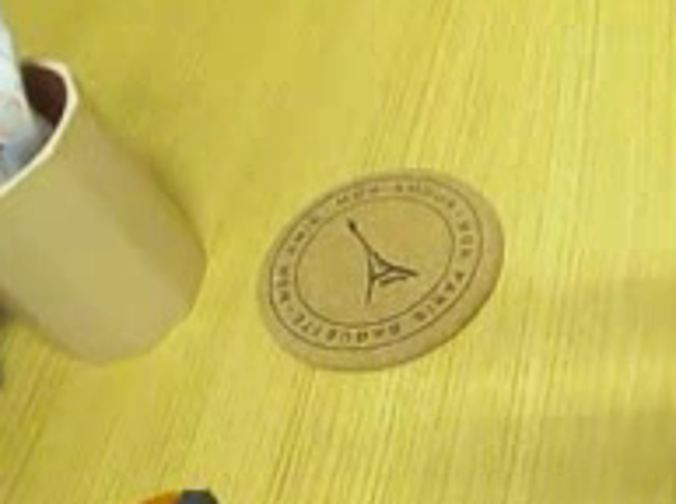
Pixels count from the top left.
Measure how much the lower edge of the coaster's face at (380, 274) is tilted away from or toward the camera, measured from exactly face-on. toward by 36°
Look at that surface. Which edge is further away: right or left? left
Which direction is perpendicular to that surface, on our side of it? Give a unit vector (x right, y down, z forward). [-0.43, -0.55, -0.72]
